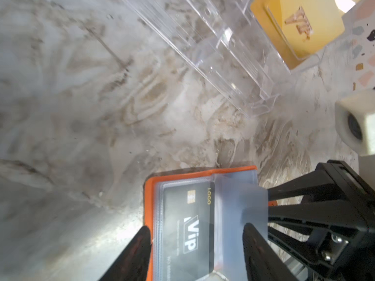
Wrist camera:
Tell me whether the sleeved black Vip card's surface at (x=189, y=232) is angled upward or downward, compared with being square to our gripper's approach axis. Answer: Up.
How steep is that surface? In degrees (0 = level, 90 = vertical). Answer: 3 degrees.
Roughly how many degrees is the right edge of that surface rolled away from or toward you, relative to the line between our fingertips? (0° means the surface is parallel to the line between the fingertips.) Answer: Away by 32 degrees.
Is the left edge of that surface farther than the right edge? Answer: Nope.
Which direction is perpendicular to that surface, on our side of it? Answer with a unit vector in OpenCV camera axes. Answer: x=0.49, y=-0.01, z=-0.87
